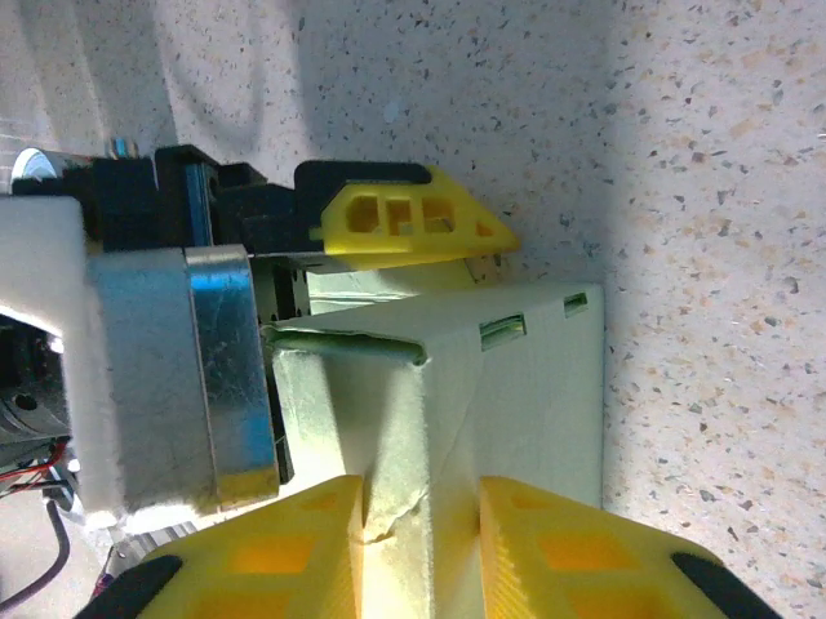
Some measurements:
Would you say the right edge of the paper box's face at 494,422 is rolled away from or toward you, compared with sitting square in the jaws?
Away from me
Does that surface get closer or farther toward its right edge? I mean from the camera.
Farther
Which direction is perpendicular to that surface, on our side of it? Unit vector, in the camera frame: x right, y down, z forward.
x=0.80, y=0.04, z=-0.60
